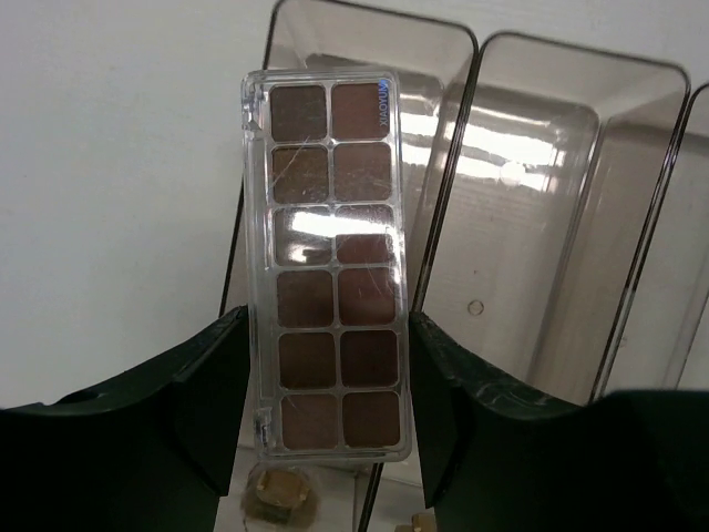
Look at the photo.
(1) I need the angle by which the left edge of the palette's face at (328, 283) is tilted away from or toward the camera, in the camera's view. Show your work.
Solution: Normal (right, down, forward): [0.00, 0.02, -1.00]
Result: Away from the camera by 3°
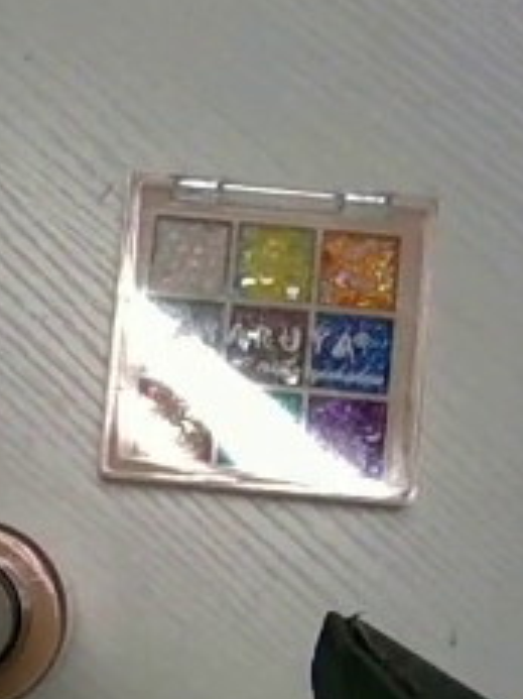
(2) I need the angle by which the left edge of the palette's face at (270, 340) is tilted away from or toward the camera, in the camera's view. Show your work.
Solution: Normal (right, down, forward): [0.12, -0.21, -0.97]
Result: Toward the camera by 7°
